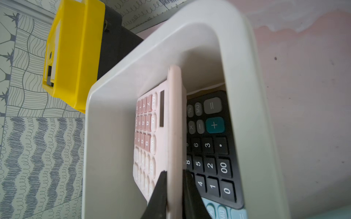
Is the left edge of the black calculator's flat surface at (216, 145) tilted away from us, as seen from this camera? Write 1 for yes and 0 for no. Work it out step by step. Normal (right, down, forward): x=-0.68, y=-0.05, z=-0.73
Result: 1
